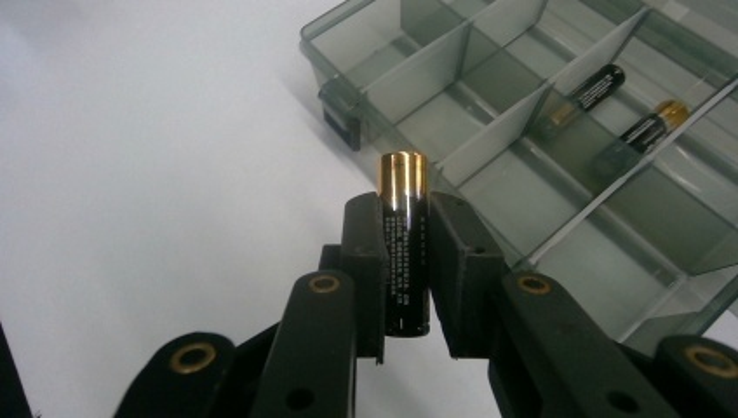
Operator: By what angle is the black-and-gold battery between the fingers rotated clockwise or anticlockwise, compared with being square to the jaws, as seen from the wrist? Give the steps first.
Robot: Ends: upper (403, 152); lower (408, 335)
Axis, lower to upper (right, down, forward): [-0.02, -0.99, 0.15]
Fingers: [-0.01, -0.30, 0.96]
Result: 1 deg anticlockwise
